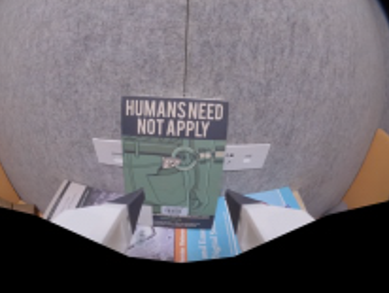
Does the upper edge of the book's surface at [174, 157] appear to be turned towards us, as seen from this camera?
yes
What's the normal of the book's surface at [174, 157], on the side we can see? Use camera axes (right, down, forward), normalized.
[0.05, 0.29, -0.95]
